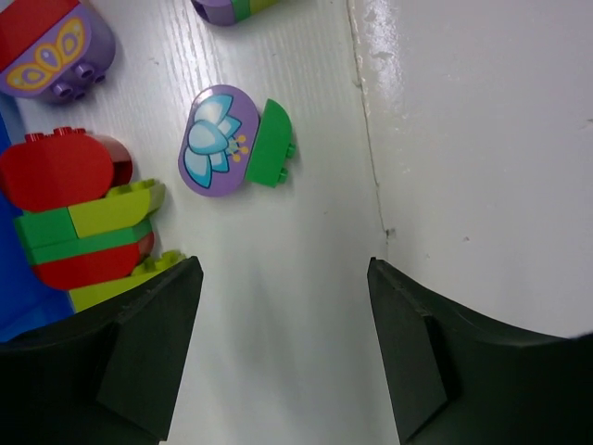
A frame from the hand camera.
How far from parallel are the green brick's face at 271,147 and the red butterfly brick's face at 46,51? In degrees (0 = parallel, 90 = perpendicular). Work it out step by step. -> Normal (right, down, forward): (0.12, 0.21, -0.97)
Other normal: (0.09, 0.22, -0.97)
Result: 2°
